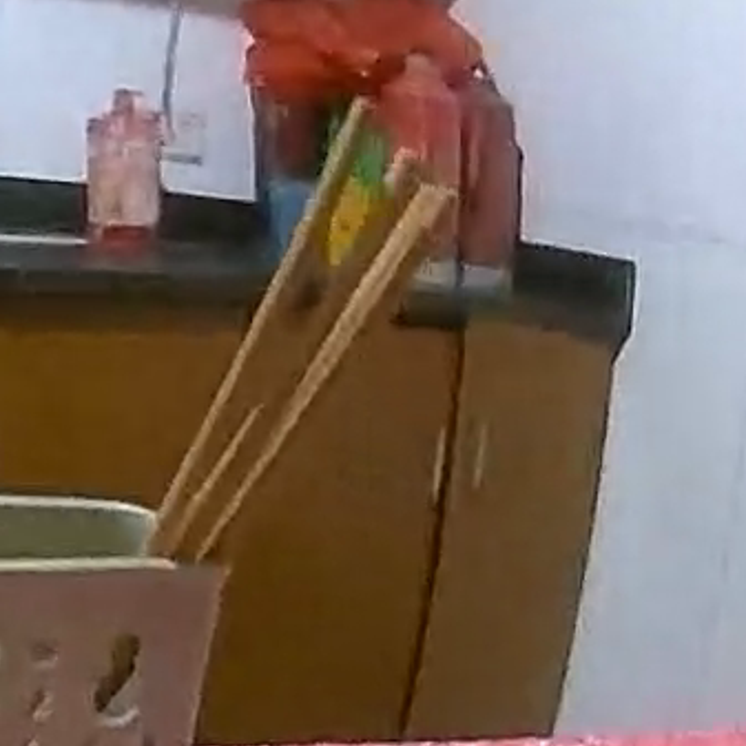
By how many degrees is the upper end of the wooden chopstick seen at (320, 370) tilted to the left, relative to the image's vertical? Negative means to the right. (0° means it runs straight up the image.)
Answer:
-34
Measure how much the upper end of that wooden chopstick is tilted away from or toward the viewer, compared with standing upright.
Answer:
toward by 5°
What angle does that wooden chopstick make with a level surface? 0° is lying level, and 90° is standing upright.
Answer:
61°
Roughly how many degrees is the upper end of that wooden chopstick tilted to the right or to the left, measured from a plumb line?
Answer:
right by 28°
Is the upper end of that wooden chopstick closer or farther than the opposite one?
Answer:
closer
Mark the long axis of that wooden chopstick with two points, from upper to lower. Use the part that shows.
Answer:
(443, 179) and (187, 558)
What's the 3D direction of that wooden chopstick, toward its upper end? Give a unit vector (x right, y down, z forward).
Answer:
[0.60, -0.79, -0.13]
